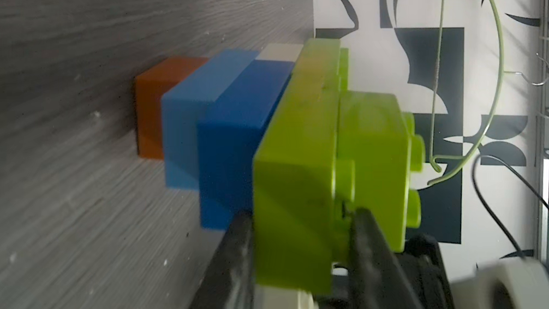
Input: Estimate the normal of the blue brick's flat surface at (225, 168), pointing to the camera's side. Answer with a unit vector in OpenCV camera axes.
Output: [-0.25, 0.35, -0.90]
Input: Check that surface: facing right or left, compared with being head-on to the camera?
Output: left
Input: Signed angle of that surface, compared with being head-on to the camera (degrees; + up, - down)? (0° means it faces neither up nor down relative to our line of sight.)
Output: -24
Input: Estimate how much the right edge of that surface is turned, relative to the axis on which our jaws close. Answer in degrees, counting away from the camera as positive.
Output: -11
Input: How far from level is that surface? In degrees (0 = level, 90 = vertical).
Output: 88°
